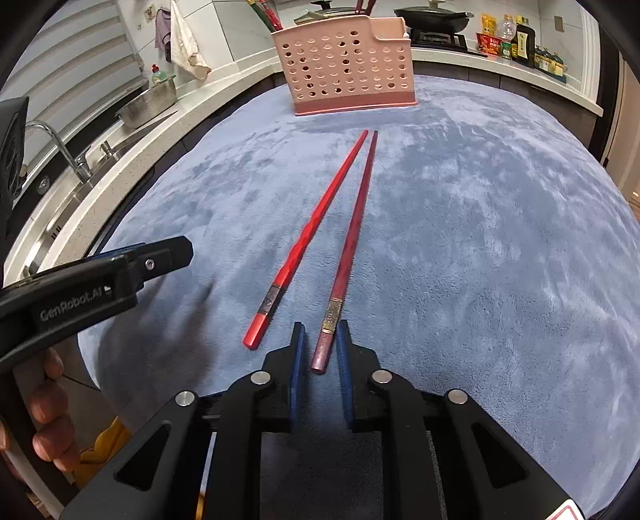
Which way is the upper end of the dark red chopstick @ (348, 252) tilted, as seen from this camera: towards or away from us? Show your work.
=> Ends: upper (376, 131); lower (316, 372)
Axis, lower to upper (right, down, forward): (0.26, -0.79, 0.55)
Result: away
